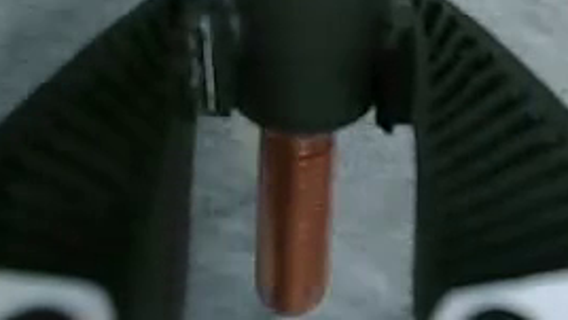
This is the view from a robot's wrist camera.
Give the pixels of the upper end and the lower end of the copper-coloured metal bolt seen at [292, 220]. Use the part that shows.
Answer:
[295, 133] and [288, 314]
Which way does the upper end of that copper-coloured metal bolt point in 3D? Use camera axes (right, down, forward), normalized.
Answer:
x=0.01, y=-0.72, z=-0.69
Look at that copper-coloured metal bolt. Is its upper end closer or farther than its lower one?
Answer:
Closer
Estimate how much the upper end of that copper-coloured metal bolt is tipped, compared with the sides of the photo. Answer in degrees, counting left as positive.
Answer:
-2
